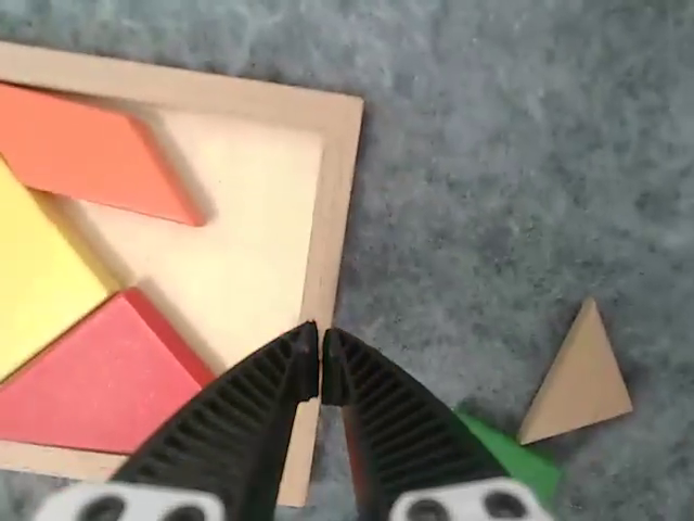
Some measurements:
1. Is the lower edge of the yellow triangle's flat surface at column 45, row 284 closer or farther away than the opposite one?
farther away
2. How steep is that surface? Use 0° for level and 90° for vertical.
2 degrees
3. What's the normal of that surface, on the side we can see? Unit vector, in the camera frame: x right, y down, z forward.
[-0.02, 0.15, -0.99]
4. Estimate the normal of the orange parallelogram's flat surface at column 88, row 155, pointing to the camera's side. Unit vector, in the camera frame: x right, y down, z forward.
[0.00, 0.13, -0.99]
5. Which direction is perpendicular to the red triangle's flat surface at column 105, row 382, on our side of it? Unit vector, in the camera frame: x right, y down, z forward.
[0.01, 0.17, -0.99]
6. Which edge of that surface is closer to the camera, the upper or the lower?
upper
